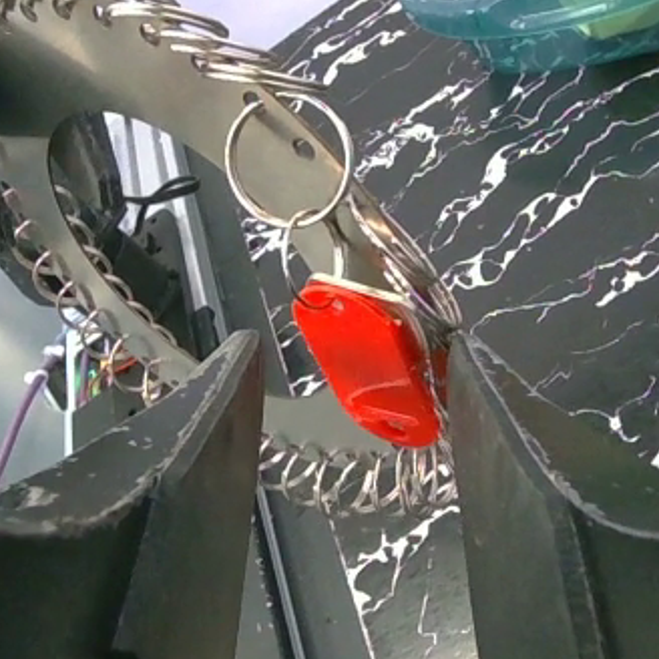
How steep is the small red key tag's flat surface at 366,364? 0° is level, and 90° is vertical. 72°
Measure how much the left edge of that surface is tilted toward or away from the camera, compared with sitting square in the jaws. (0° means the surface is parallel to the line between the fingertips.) 21° away
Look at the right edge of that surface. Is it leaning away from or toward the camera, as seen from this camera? toward
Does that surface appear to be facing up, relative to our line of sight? nope
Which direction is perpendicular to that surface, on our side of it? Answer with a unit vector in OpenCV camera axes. (-0.39, 0.66, -0.65)
